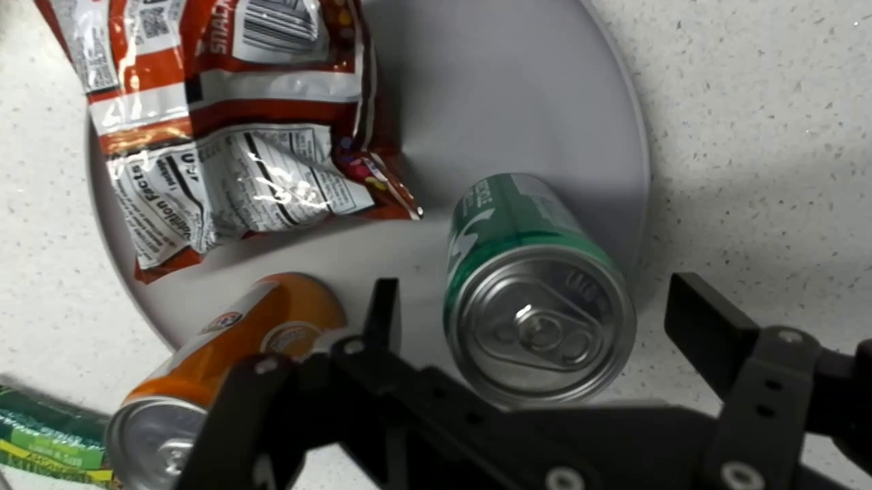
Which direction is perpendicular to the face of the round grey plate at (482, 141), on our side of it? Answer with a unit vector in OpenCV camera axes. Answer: [-0.12, 0.29, -0.95]
